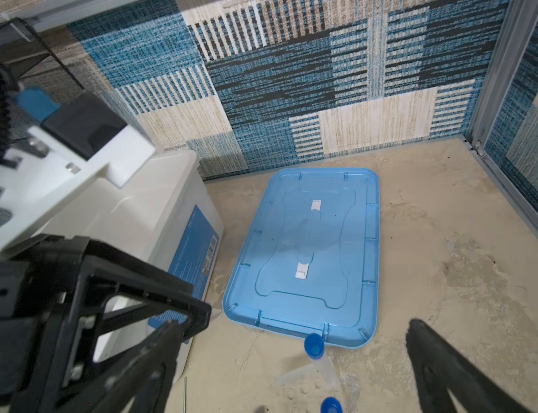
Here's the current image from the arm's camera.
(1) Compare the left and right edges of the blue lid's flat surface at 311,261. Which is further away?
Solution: Left
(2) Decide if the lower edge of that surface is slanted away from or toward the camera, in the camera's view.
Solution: Toward
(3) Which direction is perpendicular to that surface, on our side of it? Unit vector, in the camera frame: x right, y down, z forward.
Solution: [-0.29, -0.65, -0.70]
